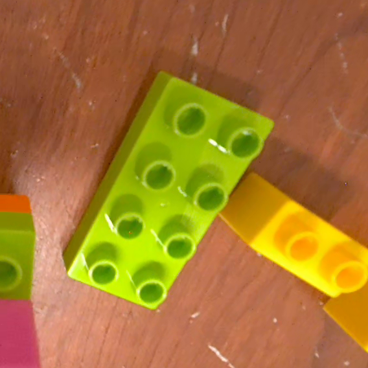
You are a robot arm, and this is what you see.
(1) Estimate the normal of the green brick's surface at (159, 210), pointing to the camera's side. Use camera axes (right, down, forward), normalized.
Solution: [0.36, 0.37, -0.86]
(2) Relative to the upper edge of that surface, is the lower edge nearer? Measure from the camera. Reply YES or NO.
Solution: NO
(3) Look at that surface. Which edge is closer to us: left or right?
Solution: the left edge
